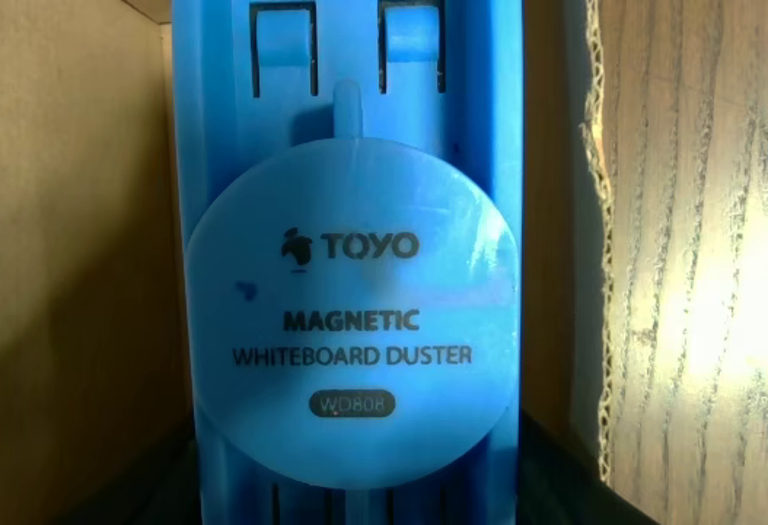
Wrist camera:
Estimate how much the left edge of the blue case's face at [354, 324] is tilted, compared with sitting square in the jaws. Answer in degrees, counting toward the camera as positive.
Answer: -3
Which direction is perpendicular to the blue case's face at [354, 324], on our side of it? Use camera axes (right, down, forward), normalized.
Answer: (0.02, 0.06, -1.00)
